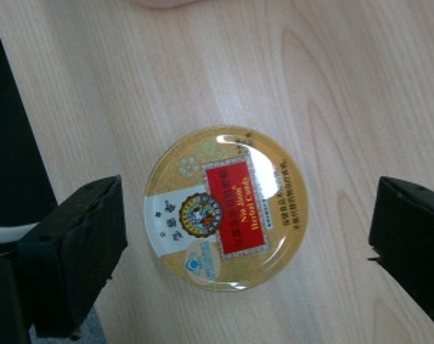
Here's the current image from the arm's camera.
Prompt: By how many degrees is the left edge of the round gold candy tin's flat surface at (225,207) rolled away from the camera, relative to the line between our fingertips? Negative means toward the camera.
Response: -5

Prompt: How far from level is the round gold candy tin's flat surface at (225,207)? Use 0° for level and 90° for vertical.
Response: 2 degrees

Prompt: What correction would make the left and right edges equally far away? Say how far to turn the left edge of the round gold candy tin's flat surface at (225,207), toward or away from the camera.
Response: turn it 6 degrees away from the camera

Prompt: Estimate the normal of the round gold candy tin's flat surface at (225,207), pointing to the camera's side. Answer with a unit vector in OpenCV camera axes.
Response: x=0.08, y=-0.04, z=-1.00

